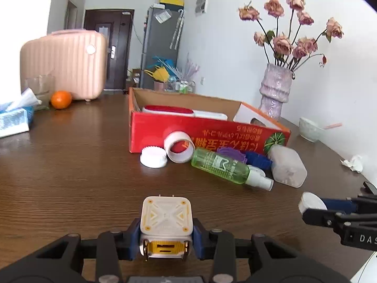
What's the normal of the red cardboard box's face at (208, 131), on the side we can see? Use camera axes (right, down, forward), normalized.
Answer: [0.27, 0.45, -0.85]
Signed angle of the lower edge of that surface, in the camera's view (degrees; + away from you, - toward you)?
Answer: 26
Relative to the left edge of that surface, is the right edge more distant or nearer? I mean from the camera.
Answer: More distant
